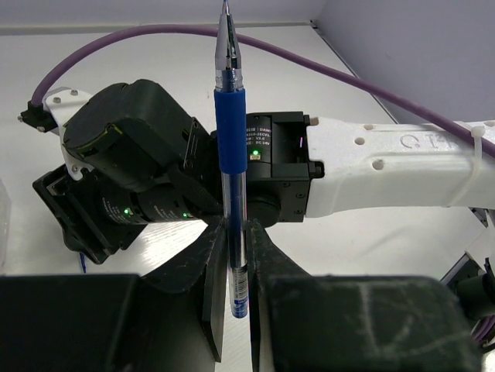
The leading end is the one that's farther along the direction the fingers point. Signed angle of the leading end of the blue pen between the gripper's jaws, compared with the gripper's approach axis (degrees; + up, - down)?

73

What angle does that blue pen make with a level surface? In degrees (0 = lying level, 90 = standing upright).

58°

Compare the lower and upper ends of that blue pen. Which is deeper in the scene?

lower

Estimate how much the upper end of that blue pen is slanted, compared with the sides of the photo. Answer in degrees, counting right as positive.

-2

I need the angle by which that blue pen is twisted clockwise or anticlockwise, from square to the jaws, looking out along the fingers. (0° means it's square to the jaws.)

0°

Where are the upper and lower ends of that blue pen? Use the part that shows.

(226,0) and (239,317)

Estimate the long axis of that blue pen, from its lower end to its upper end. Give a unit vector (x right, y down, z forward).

x=-0.01, y=-0.84, z=-0.54

